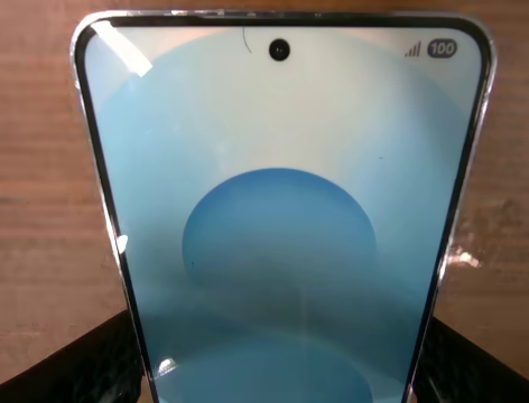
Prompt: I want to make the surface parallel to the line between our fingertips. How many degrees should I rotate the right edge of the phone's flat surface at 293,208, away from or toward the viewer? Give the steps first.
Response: Normal (right, down, forward): [-0.07, 0.43, -0.90]
Line between the fingertips: [1.00, 0.01, -0.04]
Result: turn it away from the viewer by 2°

